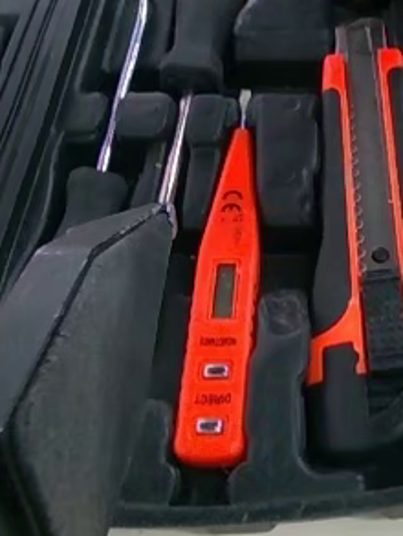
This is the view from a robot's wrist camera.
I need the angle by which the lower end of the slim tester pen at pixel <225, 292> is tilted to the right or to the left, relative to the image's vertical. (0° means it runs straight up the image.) 7° left
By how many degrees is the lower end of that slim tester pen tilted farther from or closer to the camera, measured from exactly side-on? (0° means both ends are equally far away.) 32° closer
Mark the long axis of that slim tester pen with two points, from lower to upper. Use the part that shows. <204, 466> and <245, 128>
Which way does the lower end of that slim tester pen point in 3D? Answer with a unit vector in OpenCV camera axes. [-0.11, 0.84, -0.53]
